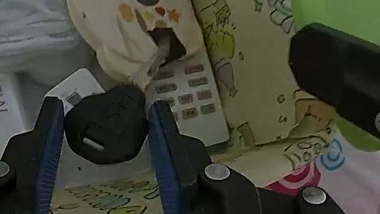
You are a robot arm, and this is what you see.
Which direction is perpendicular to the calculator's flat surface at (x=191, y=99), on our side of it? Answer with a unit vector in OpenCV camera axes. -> (0.36, -0.16, -0.92)
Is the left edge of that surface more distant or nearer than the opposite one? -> Nearer
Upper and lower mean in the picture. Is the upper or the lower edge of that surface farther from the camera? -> The upper edge
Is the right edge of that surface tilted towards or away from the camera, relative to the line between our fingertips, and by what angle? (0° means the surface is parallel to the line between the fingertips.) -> Away from the camera by 6 degrees
